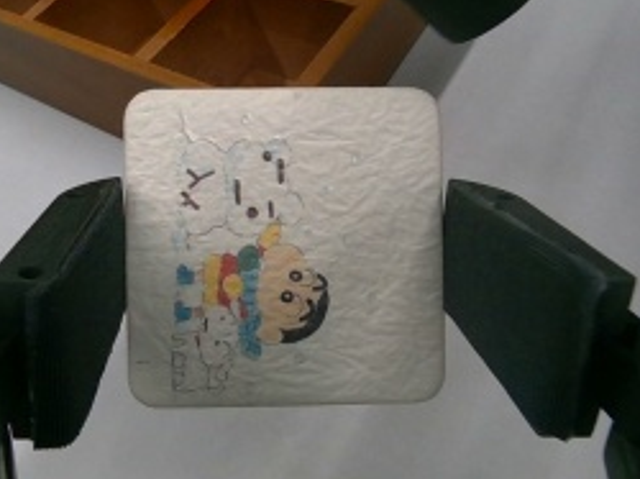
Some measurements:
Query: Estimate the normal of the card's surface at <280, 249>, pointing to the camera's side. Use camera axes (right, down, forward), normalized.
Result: (0.14, 0.02, -0.99)
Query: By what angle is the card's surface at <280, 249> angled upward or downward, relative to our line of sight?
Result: Down by 2 deg.
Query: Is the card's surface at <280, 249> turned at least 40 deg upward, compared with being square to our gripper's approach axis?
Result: No.
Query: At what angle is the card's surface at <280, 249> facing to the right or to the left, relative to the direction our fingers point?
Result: Right by 1 deg.
